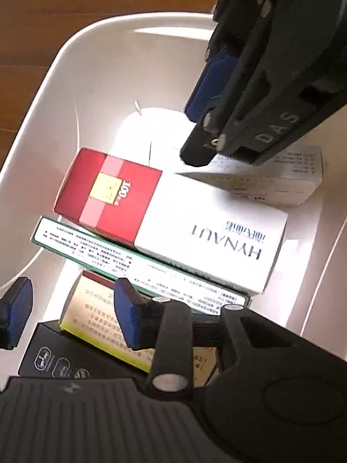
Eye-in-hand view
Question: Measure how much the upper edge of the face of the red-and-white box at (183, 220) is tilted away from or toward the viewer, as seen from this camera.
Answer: 12° away

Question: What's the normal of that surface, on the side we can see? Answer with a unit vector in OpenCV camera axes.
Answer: [-0.14, -0.18, -0.97]

